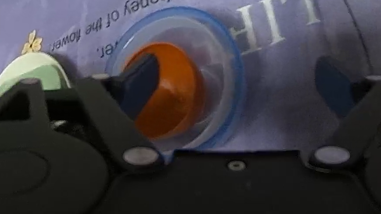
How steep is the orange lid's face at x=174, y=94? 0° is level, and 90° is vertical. 16°
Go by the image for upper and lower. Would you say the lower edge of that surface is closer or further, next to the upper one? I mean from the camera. closer
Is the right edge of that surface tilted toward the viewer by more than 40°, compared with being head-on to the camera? no
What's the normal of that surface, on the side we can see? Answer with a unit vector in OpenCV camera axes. x=-0.25, y=-0.10, z=-0.96
